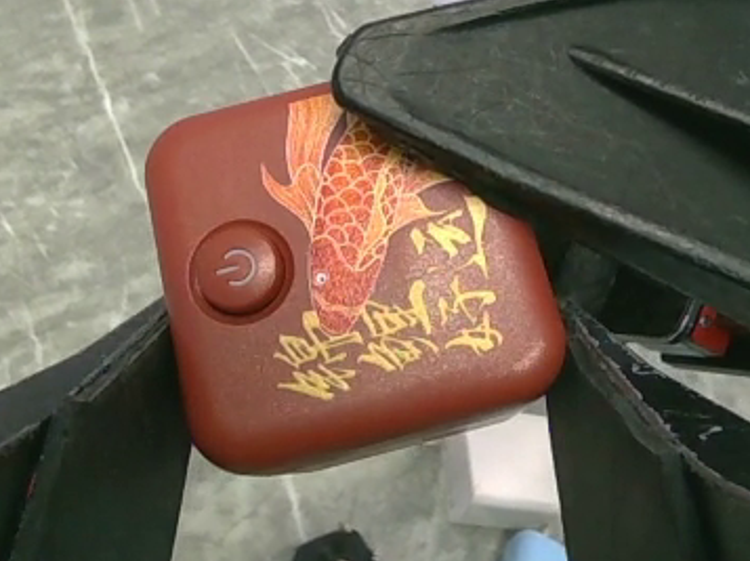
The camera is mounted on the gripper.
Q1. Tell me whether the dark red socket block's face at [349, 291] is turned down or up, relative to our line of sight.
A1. Up.

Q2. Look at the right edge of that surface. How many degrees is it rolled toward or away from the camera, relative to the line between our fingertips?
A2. Toward by 2°.

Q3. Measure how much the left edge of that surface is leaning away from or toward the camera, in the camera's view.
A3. Away by 6°.

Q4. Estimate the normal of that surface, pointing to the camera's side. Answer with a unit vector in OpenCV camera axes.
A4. (-0.07, -0.18, -0.98)

